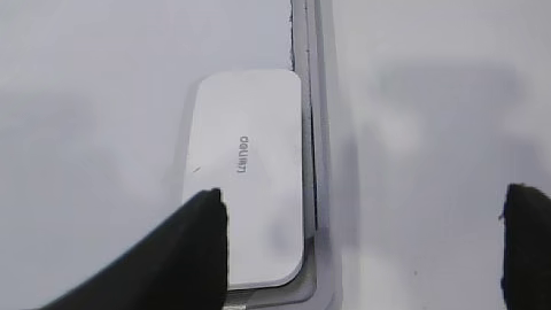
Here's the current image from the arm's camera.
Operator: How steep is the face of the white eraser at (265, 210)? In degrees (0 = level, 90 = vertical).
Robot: 7°
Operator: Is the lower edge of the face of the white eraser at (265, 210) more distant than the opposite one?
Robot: No
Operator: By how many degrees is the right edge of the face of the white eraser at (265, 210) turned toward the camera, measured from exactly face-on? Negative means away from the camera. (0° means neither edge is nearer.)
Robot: 6
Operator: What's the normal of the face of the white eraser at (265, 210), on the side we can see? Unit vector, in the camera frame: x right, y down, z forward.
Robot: [-0.08, -0.43, -0.90]
